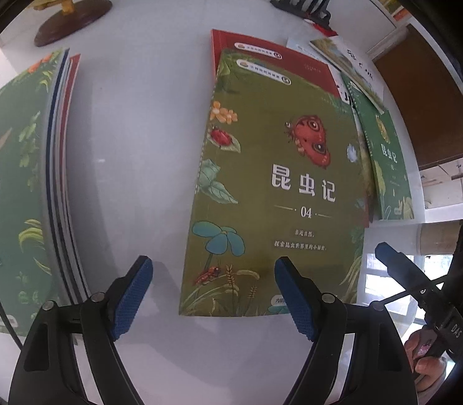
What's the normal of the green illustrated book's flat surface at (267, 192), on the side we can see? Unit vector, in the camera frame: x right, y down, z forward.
x=0.29, y=-0.12, z=-0.95
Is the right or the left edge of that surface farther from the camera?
right
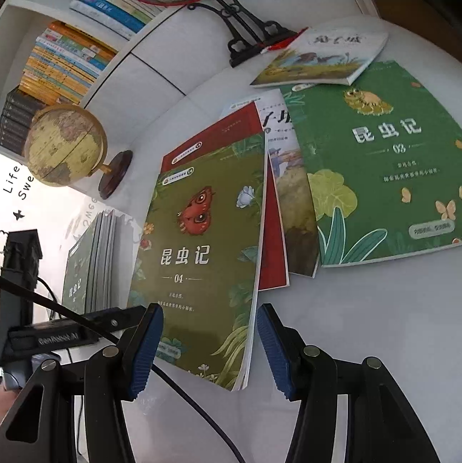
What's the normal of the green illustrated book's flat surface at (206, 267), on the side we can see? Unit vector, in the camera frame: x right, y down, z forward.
x=-0.57, y=-0.36, z=-0.74
